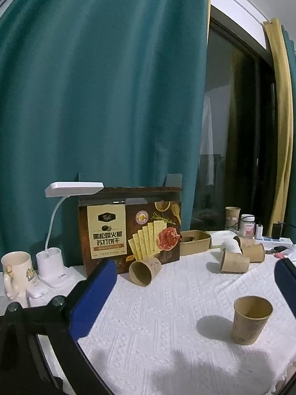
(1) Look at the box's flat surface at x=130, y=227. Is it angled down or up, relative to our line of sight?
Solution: down
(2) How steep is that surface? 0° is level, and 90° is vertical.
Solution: 89 deg
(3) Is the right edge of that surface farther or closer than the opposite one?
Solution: farther
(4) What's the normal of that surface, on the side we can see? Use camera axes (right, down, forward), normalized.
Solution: x=0.42, y=0.11, z=-0.90
